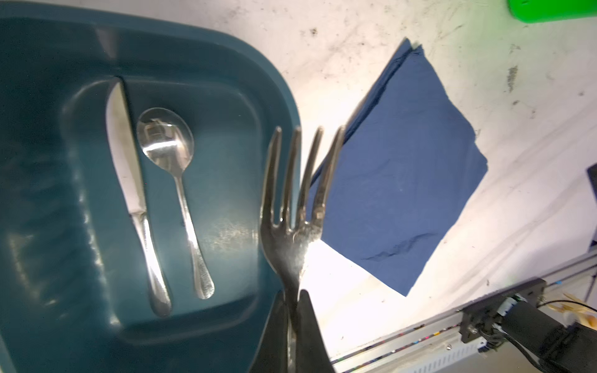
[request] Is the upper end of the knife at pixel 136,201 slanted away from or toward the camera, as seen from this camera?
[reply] toward the camera
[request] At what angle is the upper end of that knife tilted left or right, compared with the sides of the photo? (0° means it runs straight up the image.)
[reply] left by 14°
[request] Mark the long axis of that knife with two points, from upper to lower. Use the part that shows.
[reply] 105,77 and 165,317
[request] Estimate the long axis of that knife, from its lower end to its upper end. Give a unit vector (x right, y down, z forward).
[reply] (-0.03, -0.95, -0.30)
